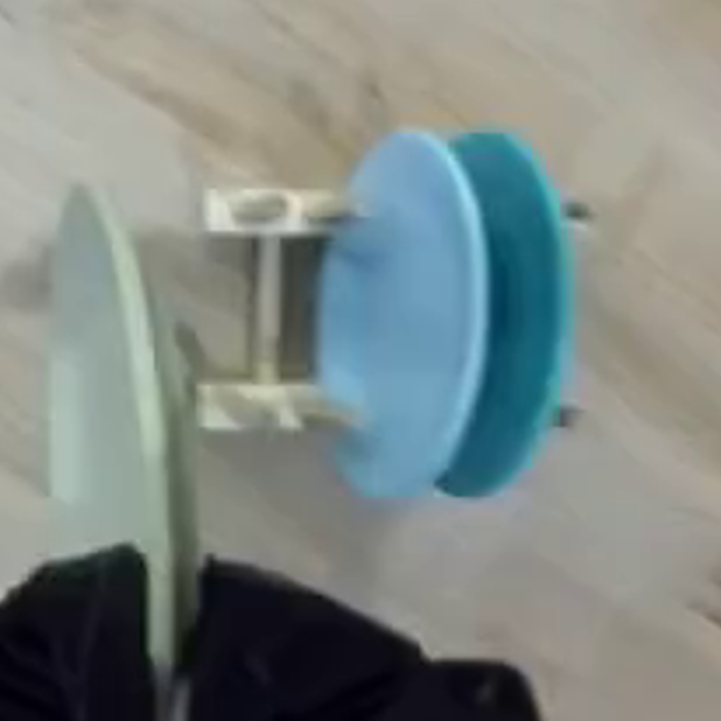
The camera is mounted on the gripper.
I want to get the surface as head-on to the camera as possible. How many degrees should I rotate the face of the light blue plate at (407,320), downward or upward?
Turn it down by 6 degrees

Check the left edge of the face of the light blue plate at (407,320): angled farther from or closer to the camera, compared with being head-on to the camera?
Farther

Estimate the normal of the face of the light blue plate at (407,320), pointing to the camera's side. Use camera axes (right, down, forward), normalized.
x=-0.91, y=-0.03, z=-0.42

